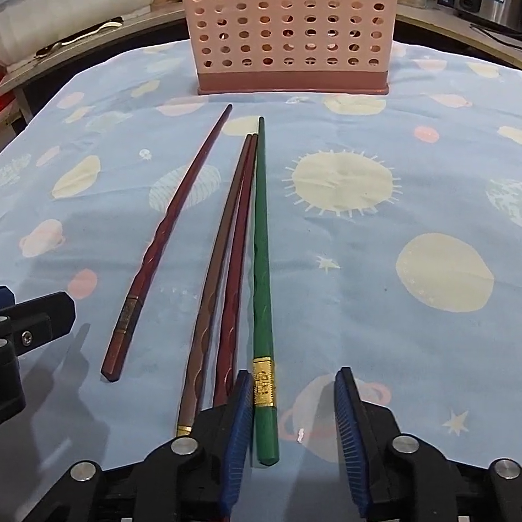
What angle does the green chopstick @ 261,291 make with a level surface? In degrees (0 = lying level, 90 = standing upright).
1 degree
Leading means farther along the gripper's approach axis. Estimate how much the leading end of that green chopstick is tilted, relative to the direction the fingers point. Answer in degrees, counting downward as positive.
-40
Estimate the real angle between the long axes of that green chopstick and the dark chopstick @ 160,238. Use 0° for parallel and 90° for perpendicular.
10 degrees
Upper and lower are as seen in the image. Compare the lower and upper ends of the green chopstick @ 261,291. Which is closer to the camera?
The lower end
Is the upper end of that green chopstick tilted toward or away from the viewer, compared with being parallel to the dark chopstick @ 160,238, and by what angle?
Away from the viewer by 2 degrees
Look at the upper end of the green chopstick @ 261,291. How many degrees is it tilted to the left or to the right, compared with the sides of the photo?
To the left by 1 degree
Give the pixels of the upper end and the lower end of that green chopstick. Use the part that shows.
260,117 and 268,466
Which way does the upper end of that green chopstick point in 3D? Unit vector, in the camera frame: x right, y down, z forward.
(-0.01, -0.75, 0.66)
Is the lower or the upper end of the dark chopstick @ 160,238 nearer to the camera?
The lower end
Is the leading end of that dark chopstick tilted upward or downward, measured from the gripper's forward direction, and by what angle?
Upward by 41 degrees
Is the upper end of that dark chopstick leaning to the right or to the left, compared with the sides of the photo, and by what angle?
To the right by 24 degrees
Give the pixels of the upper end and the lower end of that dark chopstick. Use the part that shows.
232,104 and 107,380
